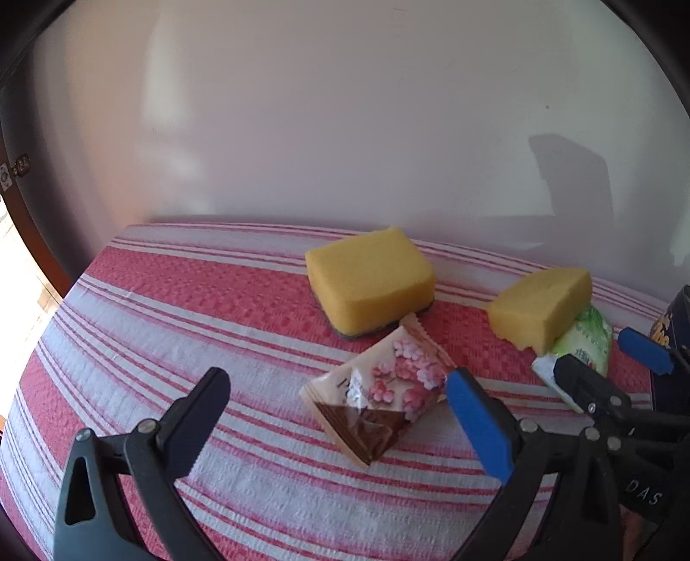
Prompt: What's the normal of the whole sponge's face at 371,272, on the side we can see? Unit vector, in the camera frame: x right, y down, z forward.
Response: (-0.03, -0.66, -0.75)

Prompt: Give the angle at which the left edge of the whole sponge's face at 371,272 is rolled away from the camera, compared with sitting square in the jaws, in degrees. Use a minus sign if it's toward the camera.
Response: 4

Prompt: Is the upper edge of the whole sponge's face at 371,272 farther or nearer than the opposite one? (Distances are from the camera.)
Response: Farther

